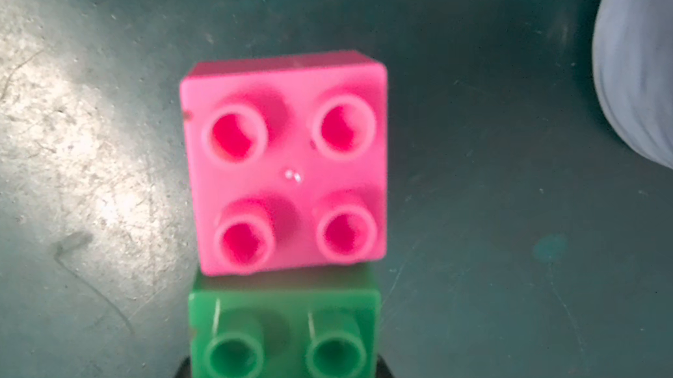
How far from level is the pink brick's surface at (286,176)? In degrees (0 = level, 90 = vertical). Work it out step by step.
Normal (right, down, forward): (0.17, 0.30, -0.94)
Up: (0.18, 0.37, -0.91)
Result: 5 deg
